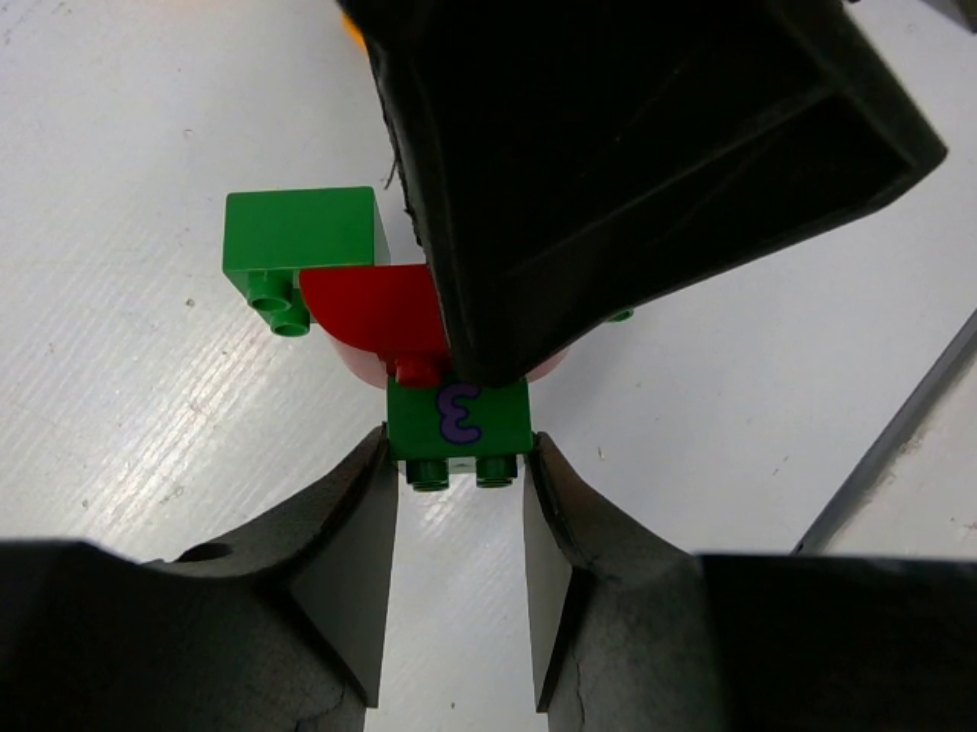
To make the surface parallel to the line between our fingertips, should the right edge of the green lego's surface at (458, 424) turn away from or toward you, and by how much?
turn it toward me by 1 degree
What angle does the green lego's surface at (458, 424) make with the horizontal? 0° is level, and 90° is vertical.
17 degrees
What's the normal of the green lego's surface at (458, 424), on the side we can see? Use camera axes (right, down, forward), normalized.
(0.02, -0.16, -0.99)
